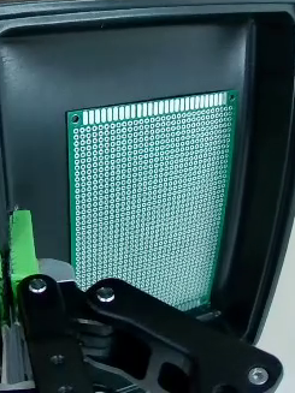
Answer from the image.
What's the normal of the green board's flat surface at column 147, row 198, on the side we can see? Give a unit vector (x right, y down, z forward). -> [0.50, 0.42, -0.76]
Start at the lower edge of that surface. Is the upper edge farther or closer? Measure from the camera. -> closer
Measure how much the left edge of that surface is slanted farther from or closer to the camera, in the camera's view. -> 34° closer
